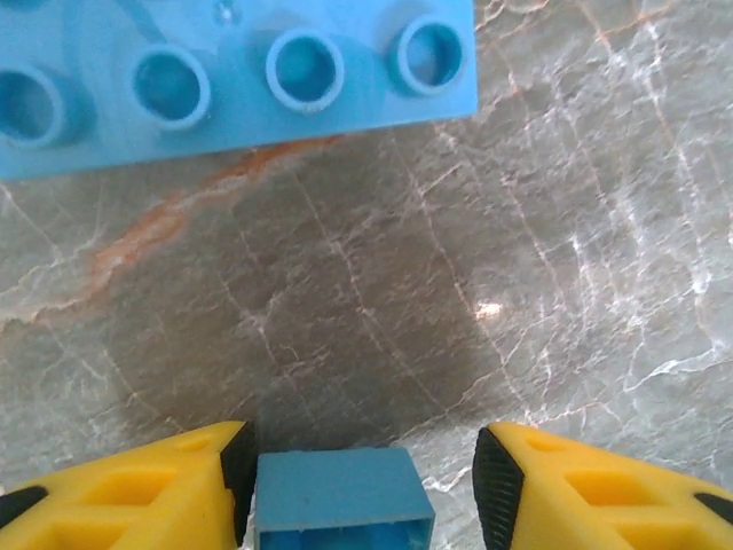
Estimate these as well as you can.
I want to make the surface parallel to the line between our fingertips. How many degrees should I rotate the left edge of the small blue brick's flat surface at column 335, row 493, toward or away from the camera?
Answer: Turn it away from the camera by 7°
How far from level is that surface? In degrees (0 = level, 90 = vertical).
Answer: 87°
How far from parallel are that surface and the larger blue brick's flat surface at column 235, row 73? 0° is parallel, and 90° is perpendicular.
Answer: 87°
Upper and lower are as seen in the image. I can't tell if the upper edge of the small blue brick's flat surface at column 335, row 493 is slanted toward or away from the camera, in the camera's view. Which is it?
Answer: Away
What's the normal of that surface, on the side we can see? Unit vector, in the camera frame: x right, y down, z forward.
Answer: [0.11, -0.96, -0.24]
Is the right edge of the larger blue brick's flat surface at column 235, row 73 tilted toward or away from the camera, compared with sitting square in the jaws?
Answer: Away
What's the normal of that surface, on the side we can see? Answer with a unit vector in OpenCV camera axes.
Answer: [0.19, 0.31, -0.93]
